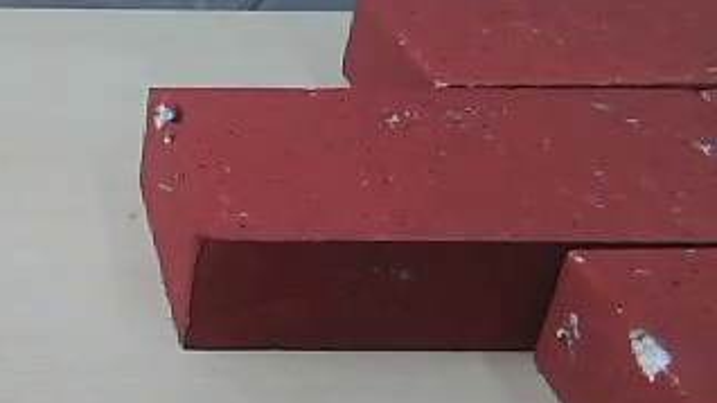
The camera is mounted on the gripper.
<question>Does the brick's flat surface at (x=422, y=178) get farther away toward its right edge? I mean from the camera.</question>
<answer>yes</answer>
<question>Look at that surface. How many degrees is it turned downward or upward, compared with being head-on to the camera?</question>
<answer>61° up</answer>
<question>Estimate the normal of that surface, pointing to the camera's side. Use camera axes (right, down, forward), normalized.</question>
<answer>(0.18, -0.84, -0.51)</answer>
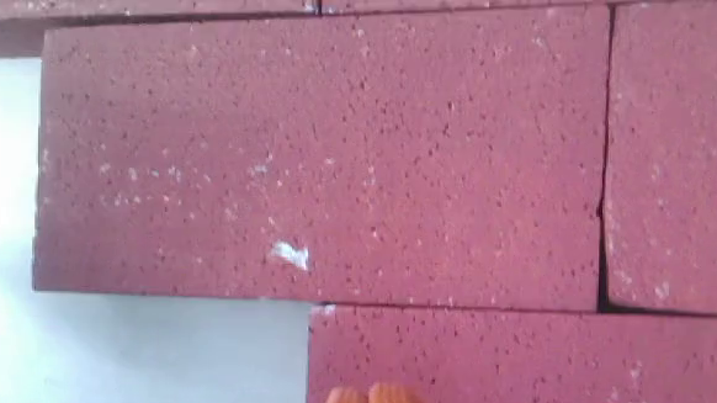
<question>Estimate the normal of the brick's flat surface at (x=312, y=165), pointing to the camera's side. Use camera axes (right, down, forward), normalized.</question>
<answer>(-0.21, -0.11, -0.97)</answer>
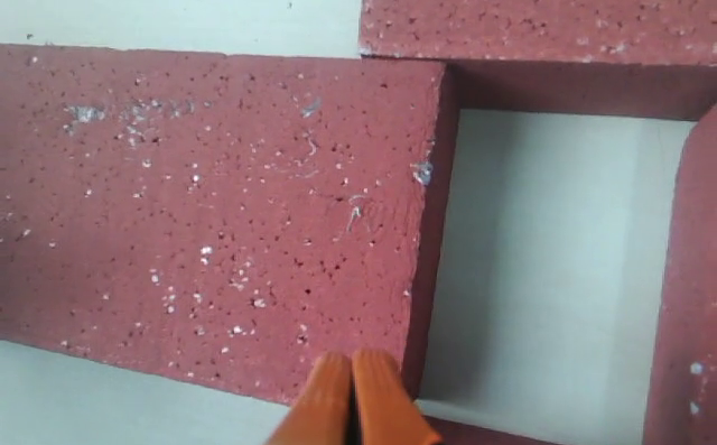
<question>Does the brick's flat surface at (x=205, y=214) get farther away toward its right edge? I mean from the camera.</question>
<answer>no</answer>
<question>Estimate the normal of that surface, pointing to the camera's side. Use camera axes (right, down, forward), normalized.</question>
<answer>(-0.29, -0.11, -0.95)</answer>
